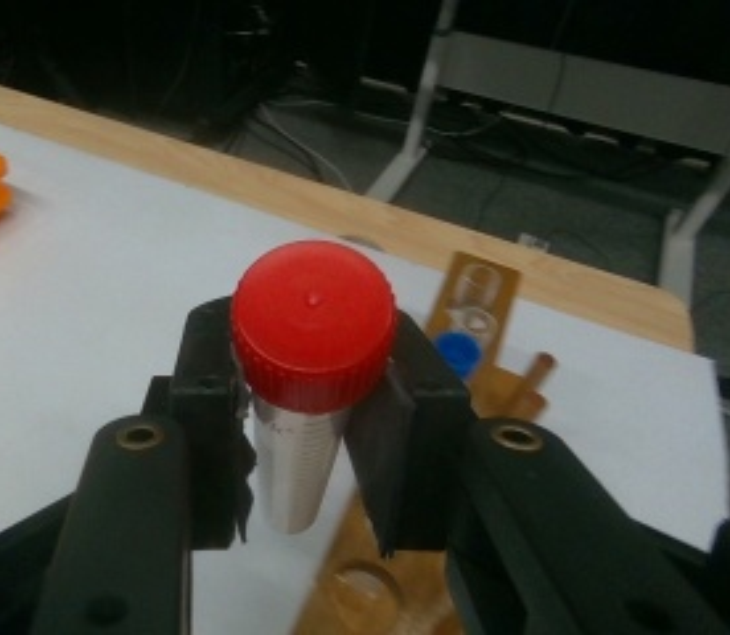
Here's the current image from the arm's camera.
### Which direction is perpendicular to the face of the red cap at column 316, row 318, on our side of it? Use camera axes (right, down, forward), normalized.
(0.13, -0.49, -0.86)

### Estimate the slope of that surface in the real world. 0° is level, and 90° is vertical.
17 deg

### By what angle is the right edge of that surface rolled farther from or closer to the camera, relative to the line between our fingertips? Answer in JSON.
{"direction": "closer", "degrees": 4}

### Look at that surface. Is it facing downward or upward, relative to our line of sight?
Up

